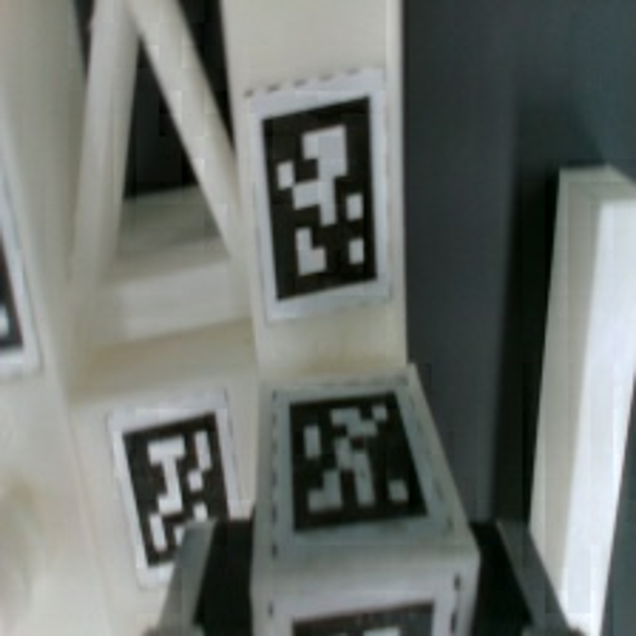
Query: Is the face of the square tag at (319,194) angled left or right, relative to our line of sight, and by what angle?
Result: 0°
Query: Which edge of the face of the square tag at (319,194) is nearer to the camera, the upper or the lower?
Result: the upper edge
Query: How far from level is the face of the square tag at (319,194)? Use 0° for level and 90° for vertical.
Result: 2°
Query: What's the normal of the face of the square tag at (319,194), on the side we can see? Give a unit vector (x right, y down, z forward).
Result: (0.00, 0.35, -0.94)
